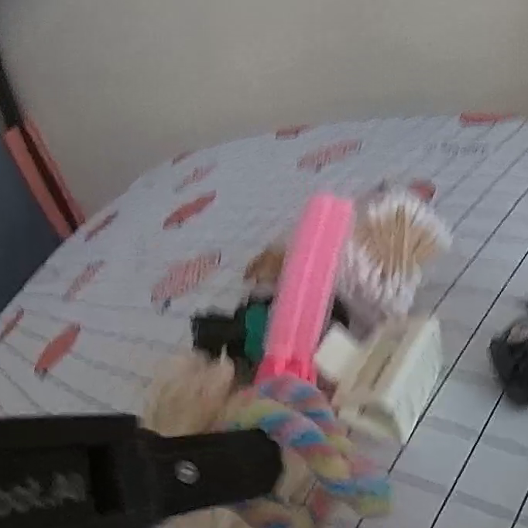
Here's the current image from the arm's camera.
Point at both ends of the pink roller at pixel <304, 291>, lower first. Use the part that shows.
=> <281, 388> and <334, 195>
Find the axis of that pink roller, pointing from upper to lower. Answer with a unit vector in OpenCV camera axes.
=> (-0.24, 0.93, -0.28)
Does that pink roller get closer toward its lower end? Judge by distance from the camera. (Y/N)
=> Y
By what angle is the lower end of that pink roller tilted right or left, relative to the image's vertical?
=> 15° left
